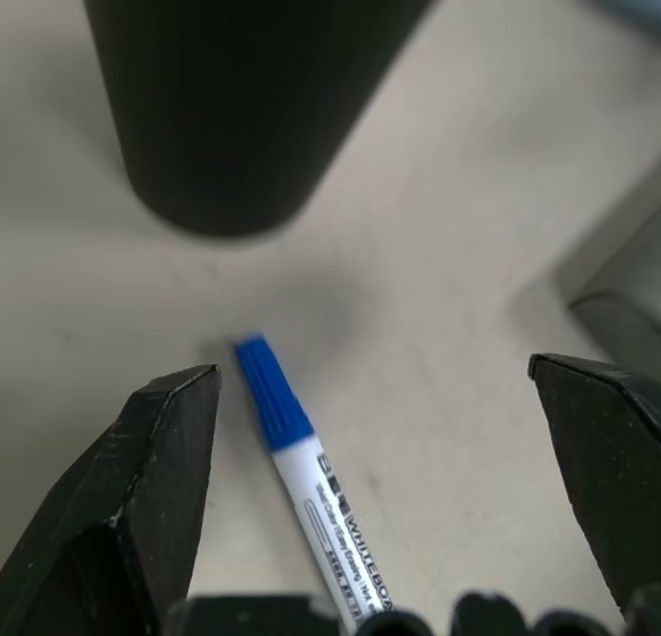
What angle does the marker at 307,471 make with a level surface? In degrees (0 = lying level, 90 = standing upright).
3 deg
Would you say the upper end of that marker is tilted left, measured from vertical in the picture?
yes
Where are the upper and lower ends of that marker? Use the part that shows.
251,338 and 371,622
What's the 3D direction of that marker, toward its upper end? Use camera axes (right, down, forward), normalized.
(-0.41, -0.88, 0.23)
